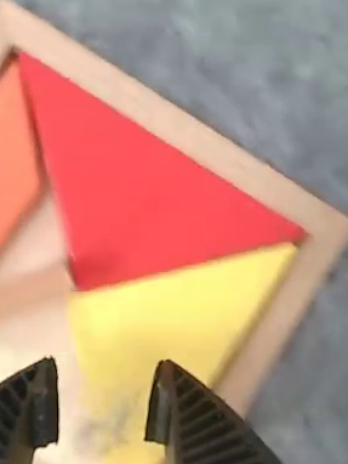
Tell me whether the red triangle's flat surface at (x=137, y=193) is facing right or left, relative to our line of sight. Right
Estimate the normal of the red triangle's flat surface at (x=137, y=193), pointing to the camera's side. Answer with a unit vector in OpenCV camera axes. x=0.22, y=-0.04, z=-0.97
